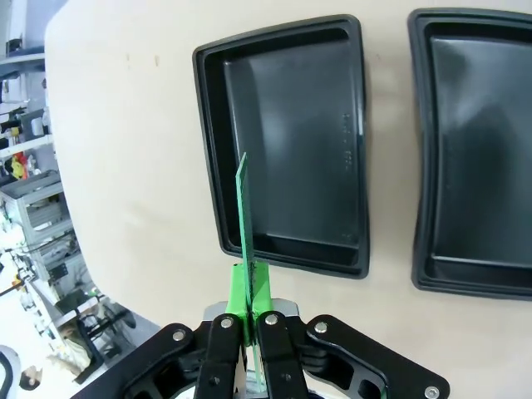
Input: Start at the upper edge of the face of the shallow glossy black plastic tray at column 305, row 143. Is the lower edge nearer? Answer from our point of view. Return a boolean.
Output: False
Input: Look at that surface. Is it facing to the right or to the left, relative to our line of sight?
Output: Left.
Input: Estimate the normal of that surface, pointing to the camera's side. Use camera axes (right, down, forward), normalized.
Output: x=-0.50, y=0.31, z=-0.81
